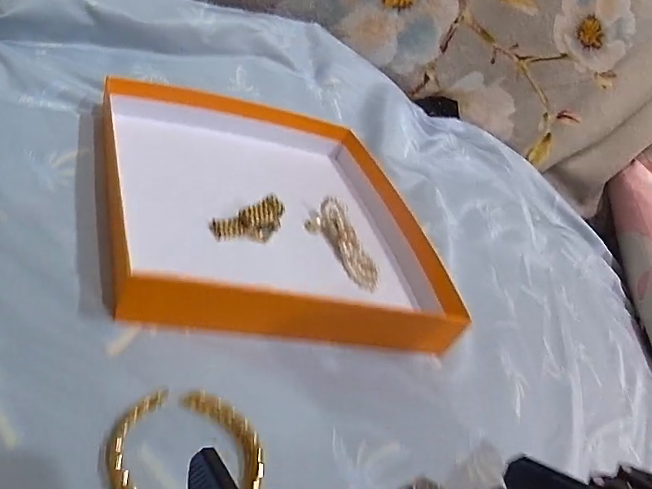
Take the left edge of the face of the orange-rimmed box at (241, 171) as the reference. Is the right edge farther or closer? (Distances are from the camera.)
Farther.
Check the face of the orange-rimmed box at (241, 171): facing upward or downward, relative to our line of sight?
Up.
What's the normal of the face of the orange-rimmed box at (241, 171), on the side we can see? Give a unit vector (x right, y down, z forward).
[0.46, -0.72, -0.52]
